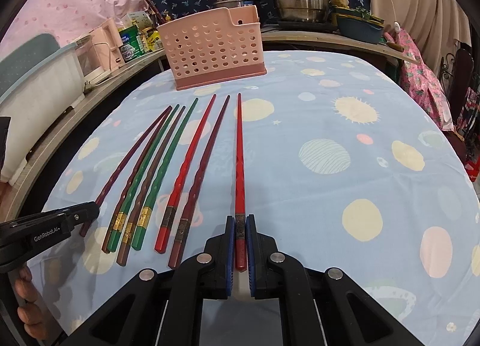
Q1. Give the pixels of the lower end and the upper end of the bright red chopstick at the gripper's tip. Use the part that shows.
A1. <240, 271> and <239, 93>

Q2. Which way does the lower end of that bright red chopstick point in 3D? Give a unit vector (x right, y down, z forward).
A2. x=0.01, y=0.73, z=-0.68

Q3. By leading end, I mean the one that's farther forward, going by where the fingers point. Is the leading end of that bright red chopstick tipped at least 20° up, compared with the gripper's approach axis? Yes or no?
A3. Yes

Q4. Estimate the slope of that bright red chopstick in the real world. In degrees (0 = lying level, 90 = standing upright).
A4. 2°

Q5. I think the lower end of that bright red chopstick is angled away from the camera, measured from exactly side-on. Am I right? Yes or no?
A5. No

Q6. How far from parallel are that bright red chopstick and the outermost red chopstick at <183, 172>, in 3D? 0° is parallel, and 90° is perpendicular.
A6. 6°

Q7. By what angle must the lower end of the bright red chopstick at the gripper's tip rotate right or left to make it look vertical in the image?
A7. 0°

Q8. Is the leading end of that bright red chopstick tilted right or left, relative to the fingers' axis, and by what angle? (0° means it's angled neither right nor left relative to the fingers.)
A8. 1° left

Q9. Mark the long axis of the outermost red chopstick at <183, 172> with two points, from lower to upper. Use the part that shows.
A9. <159, 252> and <215, 94>

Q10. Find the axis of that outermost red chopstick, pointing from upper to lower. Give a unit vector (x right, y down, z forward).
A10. x=-0.08, y=0.76, z=-0.65

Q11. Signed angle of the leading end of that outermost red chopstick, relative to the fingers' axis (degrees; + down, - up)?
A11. -35

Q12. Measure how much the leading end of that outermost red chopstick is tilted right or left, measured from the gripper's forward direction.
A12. 5° right

